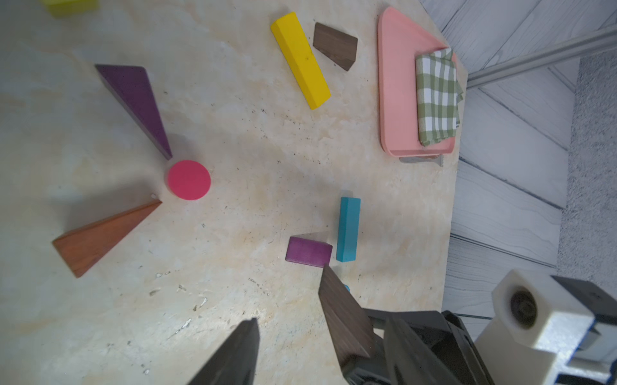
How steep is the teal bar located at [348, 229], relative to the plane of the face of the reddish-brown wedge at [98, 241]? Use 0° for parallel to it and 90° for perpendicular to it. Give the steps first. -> Ends: upper [351, 197]; lower [345, 262]
Axis, lower to upper (right, down, forward): [0.10, -0.99, 0.04]
Other normal: [0.59, 0.00, -0.81]
Result: 1°.
